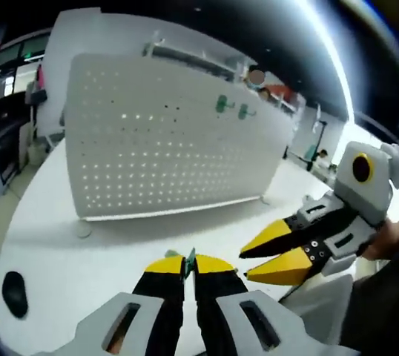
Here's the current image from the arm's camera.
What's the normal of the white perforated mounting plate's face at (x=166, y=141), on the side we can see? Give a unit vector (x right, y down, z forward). (0.49, 0.52, -0.71)
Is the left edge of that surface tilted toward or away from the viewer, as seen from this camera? toward
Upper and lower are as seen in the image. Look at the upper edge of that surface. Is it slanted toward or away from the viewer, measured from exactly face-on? toward
